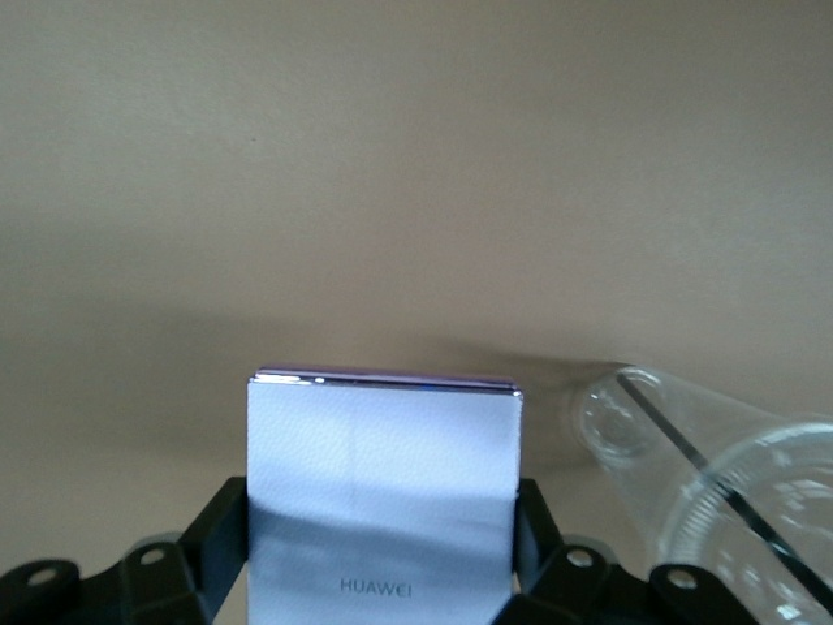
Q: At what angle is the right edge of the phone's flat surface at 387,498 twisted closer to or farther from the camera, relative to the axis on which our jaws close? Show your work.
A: Normal (right, down, forward): x=-0.07, y=0.04, z=-1.00
Line between the fingertips: x=1.00, y=-0.01, z=0.00
Result: 4° closer
